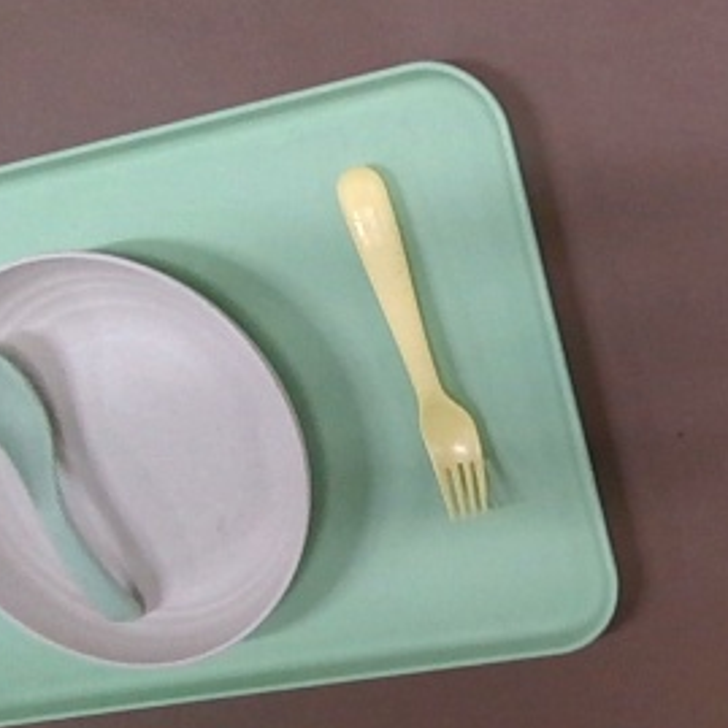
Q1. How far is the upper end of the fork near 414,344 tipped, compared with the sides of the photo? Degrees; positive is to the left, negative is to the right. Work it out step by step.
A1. Ends: upper 351,168; lower 475,513
Result: 20

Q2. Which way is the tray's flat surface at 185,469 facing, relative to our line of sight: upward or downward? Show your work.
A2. Normal (right, down, forward): [-0.42, 0.22, -0.88]
Result: down

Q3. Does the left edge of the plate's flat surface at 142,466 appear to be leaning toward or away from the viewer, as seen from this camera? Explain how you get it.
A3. Normal (right, down, forward): [-0.40, 0.21, -0.89]
Result: away

